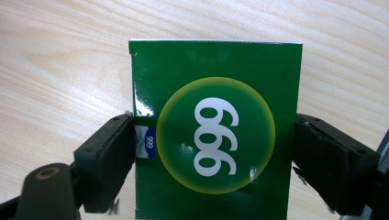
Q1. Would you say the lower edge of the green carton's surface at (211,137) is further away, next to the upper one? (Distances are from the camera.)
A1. yes

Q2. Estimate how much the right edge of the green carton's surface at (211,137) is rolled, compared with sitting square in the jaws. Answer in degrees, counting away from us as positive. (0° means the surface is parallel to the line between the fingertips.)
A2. -2

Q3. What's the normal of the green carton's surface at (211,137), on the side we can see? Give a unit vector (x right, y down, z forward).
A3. [-0.02, 0.16, -0.99]

